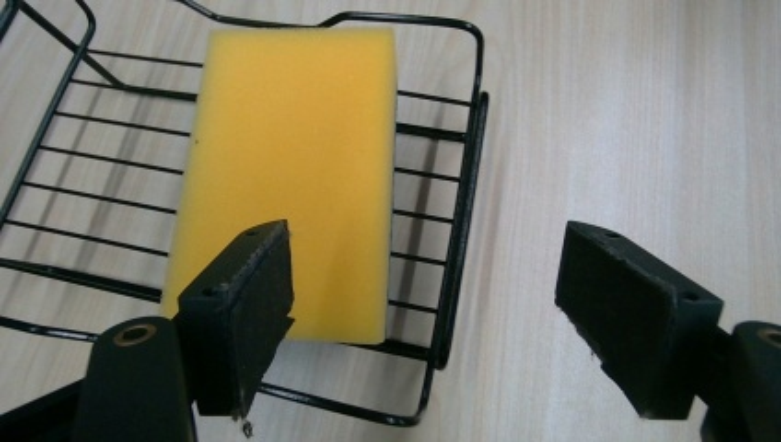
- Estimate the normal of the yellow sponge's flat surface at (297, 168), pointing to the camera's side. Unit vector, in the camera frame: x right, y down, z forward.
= (-0.05, -0.22, -0.97)
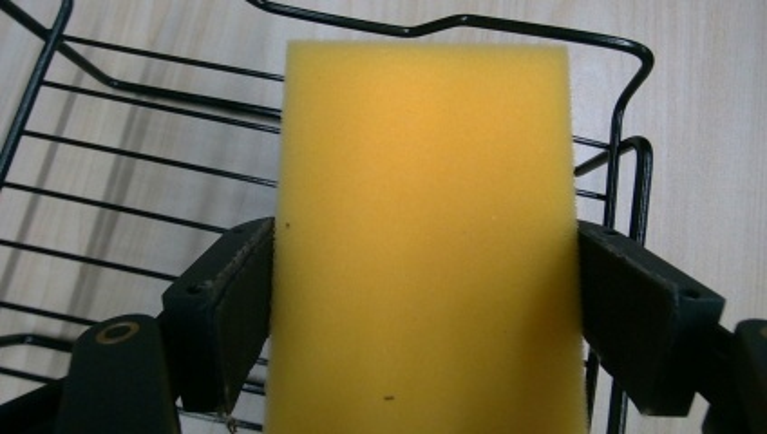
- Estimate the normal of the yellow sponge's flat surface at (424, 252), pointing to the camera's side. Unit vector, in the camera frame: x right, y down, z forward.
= (0.02, -0.09, -1.00)
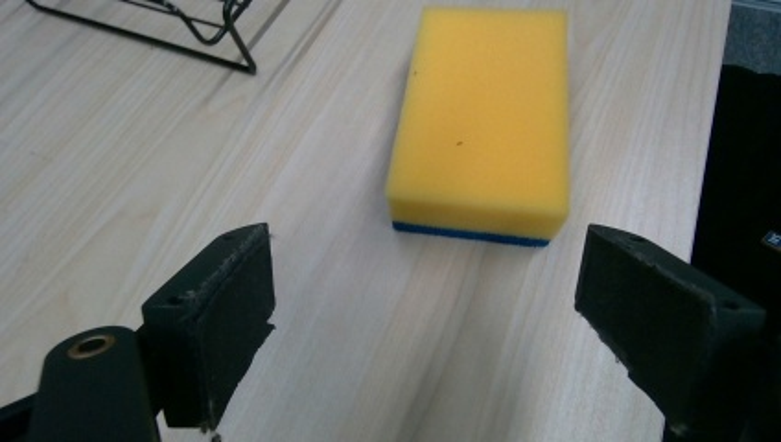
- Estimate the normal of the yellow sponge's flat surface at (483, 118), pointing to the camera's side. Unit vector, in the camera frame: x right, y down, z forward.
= (-0.09, -0.41, -0.91)
